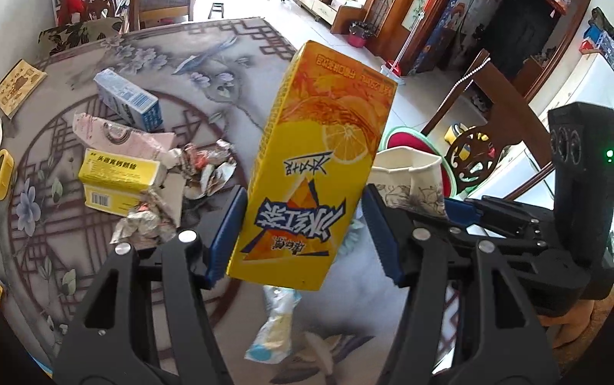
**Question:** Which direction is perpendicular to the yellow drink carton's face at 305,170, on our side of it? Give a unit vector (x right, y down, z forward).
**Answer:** (0.21, 0.29, -0.93)

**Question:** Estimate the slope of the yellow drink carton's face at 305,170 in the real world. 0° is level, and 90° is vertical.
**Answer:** 43 deg

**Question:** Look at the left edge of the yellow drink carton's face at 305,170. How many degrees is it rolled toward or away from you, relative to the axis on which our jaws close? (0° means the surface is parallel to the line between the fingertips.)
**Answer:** 11 deg toward

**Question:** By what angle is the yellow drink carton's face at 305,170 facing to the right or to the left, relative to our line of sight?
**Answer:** 12 deg right

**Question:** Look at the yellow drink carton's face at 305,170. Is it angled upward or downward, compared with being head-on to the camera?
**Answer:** down

